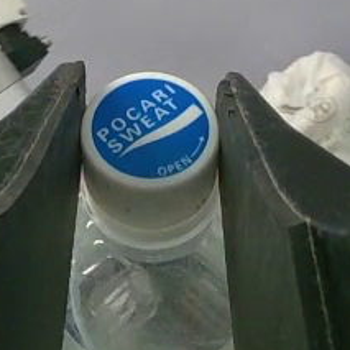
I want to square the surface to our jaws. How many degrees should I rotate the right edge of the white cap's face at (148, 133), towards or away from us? turn it away from us by 1°
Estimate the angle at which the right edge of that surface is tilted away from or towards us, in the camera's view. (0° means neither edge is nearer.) towards us by 2°
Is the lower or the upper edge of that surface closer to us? the lower edge
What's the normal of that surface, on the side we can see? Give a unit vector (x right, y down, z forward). x=0.00, y=-0.50, z=-0.86
